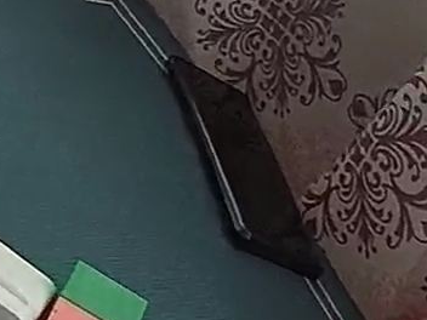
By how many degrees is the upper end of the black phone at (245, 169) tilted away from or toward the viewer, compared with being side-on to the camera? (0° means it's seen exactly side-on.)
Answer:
Away by 38 degrees
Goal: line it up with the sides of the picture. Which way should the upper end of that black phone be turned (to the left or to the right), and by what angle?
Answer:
Turn it right by 26 degrees
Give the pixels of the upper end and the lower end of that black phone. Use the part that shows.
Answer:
(183, 51) and (300, 290)
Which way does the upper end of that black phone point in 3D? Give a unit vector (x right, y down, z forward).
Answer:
[-0.34, -0.70, 0.63]
